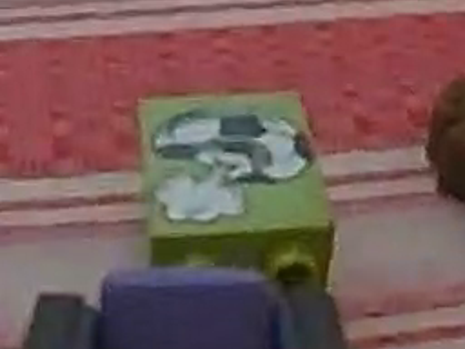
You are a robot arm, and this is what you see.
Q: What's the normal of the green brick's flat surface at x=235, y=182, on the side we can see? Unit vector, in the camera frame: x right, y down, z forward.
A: (0.04, -0.75, -0.66)
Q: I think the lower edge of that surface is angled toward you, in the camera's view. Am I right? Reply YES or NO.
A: YES
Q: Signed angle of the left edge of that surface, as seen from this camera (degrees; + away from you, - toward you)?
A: -4
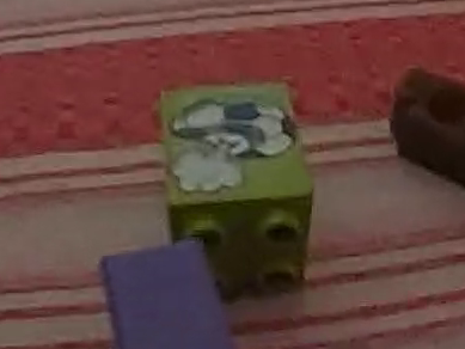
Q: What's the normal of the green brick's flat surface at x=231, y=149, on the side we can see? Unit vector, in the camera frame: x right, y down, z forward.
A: (-0.01, -0.70, -0.72)
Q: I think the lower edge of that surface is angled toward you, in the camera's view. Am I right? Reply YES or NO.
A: YES
